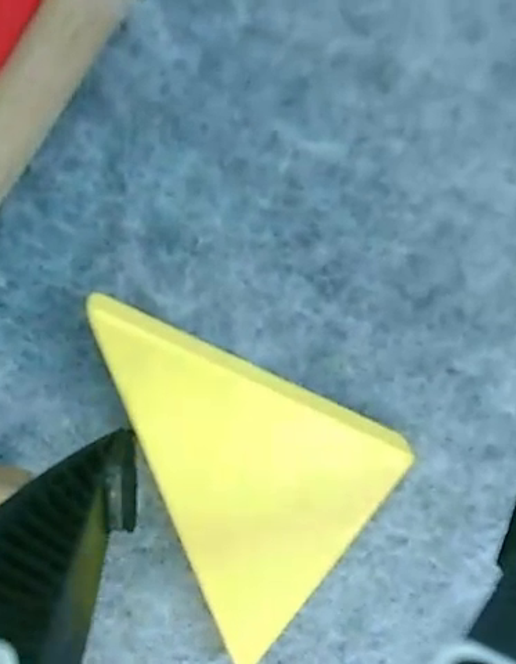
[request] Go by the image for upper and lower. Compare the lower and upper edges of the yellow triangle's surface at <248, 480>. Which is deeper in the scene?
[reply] lower
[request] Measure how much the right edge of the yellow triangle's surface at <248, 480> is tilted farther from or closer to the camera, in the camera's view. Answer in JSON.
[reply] {"direction": "farther", "degrees": 4}
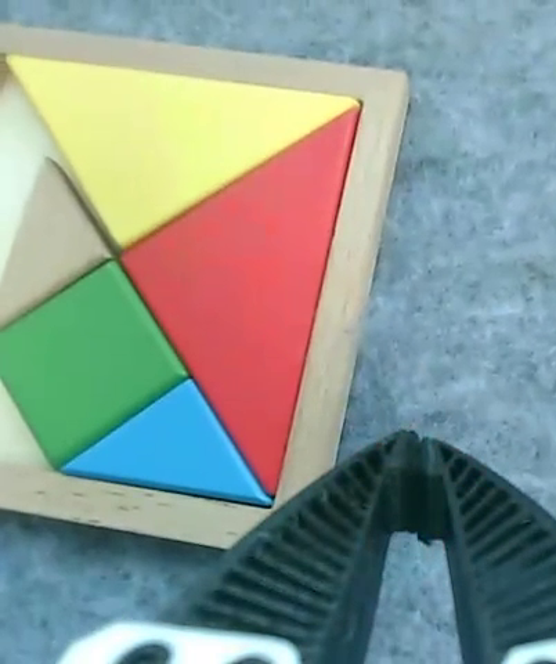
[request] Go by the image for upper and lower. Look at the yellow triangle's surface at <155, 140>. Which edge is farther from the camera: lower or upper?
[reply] upper
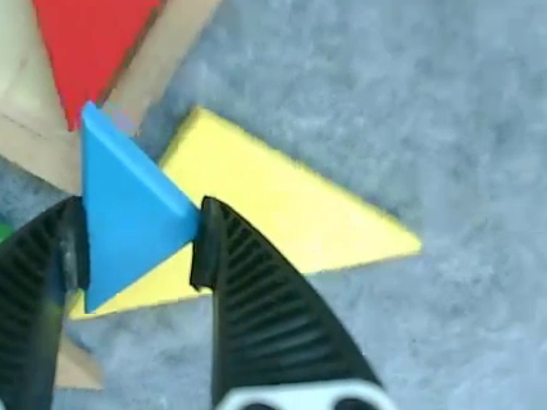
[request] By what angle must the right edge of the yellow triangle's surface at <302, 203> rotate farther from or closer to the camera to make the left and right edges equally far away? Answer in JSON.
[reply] {"turn": "closer", "degrees": 13}
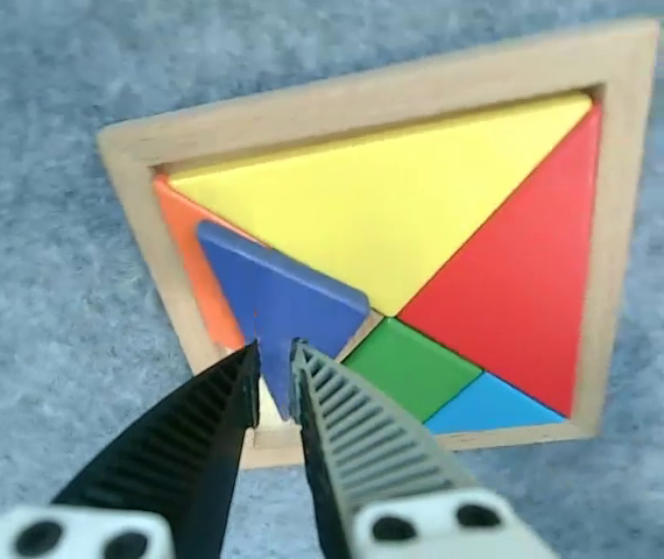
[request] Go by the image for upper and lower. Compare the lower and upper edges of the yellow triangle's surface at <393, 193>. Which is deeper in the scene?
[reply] lower
